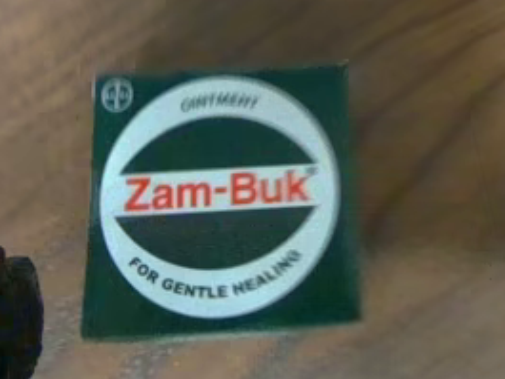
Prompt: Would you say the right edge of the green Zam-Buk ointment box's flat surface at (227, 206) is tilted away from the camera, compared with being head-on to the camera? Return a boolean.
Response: false

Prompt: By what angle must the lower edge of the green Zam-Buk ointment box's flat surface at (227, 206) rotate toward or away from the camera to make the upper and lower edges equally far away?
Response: turn it 7° away from the camera

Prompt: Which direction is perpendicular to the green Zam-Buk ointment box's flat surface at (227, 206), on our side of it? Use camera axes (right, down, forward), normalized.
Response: (-0.14, -0.15, -0.98)

